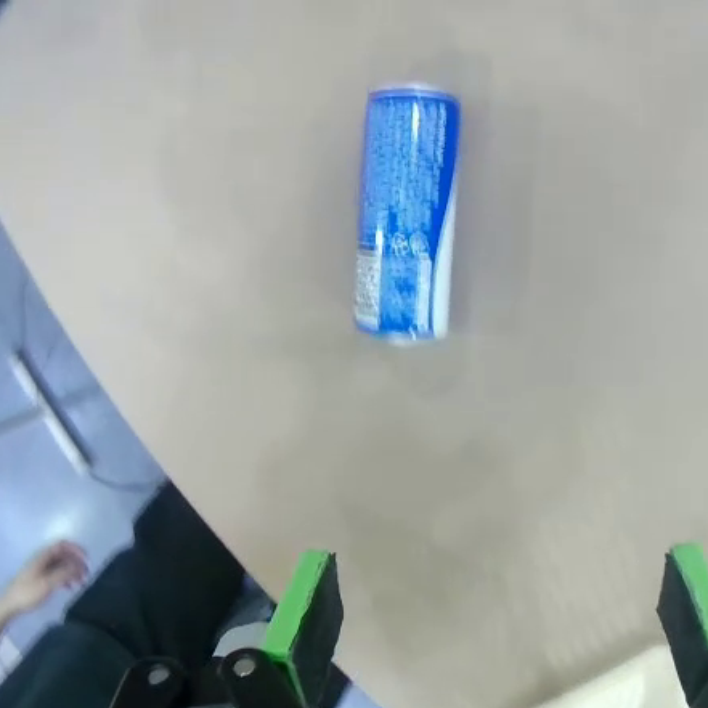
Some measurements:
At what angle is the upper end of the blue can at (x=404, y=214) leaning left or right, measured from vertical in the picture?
Right by 4 deg
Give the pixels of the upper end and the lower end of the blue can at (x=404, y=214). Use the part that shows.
(x=415, y=87) and (x=396, y=342)
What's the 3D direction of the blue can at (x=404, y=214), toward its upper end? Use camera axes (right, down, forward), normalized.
x=0.04, y=-0.98, z=-0.19
